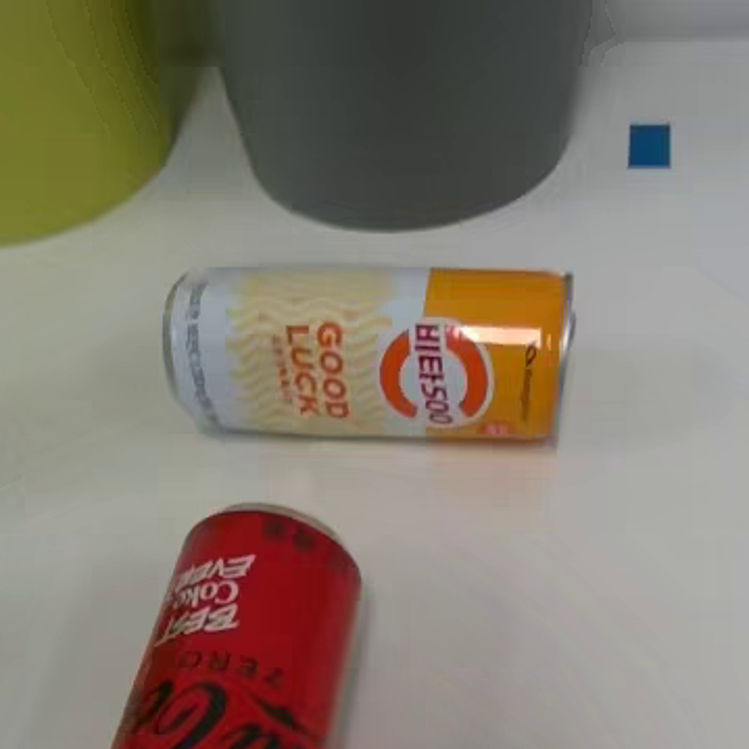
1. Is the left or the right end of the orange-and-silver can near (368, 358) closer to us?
right
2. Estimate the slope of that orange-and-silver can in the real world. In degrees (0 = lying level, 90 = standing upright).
0°
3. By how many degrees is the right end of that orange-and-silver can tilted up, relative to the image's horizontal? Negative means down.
-2
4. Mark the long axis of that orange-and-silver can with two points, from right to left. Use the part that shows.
(569, 366) and (164, 351)
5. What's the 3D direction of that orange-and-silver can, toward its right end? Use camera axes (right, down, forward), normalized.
x=0.98, y=0.04, z=-0.20
